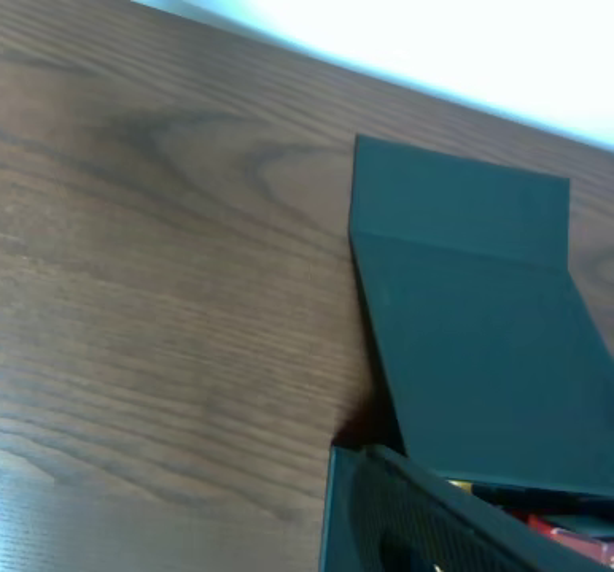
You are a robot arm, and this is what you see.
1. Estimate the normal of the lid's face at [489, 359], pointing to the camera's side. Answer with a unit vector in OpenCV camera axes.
x=0.50, y=-0.54, z=-0.67
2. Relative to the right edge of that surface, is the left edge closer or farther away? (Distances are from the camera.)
closer
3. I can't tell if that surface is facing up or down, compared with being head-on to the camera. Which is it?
up
